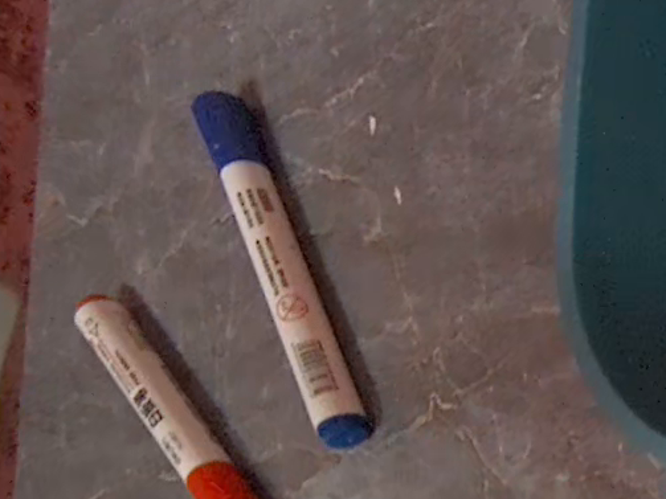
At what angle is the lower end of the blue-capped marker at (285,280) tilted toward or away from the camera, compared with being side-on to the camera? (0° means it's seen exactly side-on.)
38° toward
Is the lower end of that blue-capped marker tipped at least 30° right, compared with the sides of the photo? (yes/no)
no
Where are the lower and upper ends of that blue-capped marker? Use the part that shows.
(349,447) and (215,92)
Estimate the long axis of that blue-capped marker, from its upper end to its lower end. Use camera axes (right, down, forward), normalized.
(0.21, 0.76, -0.61)
